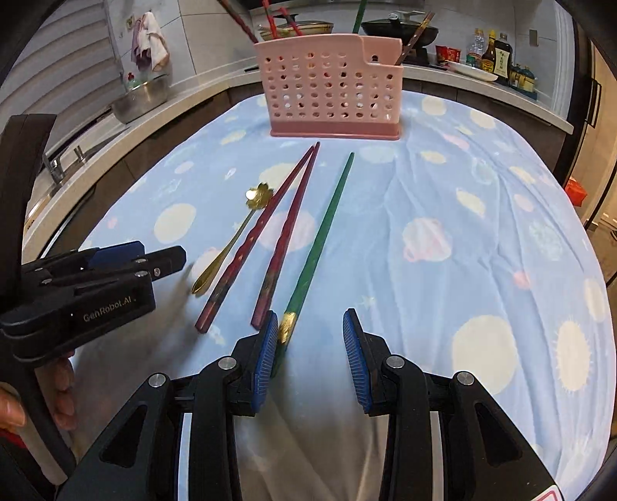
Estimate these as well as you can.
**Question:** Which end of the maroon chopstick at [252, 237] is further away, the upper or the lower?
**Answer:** Upper.

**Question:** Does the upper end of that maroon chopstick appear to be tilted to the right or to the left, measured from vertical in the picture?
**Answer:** Right.

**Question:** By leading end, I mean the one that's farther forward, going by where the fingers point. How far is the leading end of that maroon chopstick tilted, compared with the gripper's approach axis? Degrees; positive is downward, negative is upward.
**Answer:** -39

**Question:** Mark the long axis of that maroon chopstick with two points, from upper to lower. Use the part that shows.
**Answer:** [313, 146] and [199, 332]

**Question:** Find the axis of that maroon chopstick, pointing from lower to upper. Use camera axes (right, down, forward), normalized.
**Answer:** [0.31, -0.75, 0.59]

